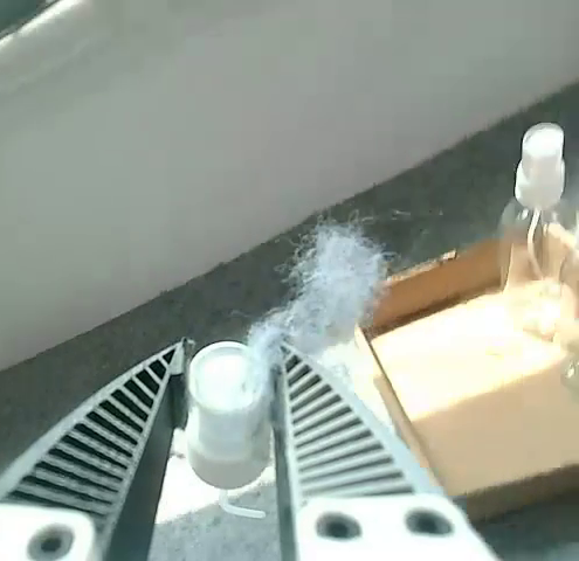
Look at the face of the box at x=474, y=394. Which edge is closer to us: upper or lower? The lower edge
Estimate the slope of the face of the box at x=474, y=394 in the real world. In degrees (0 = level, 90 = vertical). 1 degree
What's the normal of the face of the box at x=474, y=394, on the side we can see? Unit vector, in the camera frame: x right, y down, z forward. [-0.27, -0.64, -0.72]
